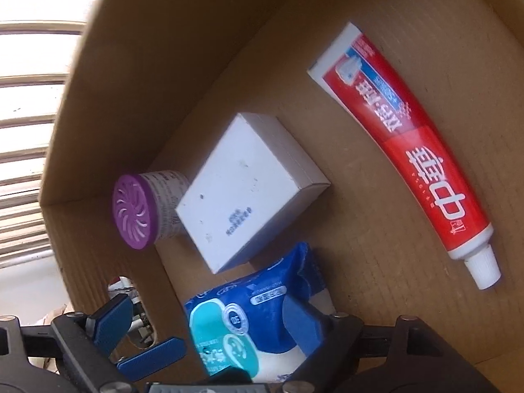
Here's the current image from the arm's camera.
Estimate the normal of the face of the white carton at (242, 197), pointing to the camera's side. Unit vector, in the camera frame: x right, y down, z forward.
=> x=-0.63, y=0.11, z=-0.77
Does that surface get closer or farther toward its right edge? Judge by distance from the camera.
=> Closer
